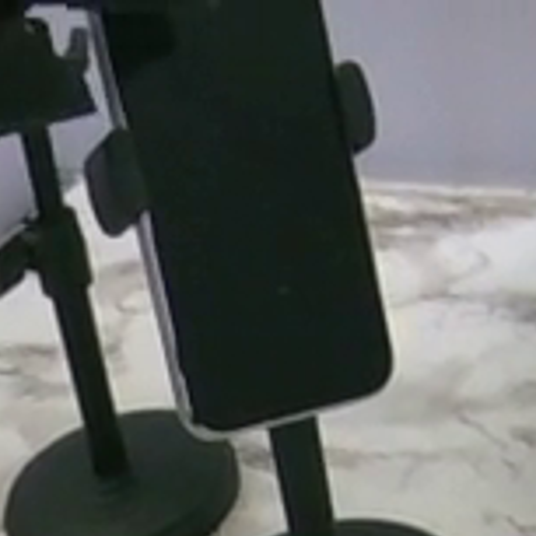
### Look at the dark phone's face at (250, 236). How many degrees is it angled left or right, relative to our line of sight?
Right by 26 degrees

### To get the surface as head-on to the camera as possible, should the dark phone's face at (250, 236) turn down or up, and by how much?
Turn it down by 16 degrees

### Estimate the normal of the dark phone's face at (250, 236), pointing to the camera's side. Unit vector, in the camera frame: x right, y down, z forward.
[0.44, -0.23, -0.87]

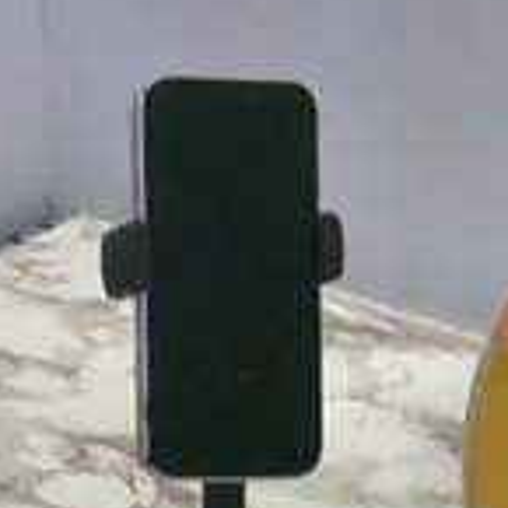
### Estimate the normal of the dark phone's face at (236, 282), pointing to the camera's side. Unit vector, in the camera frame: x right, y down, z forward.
[0.51, -0.17, -0.85]

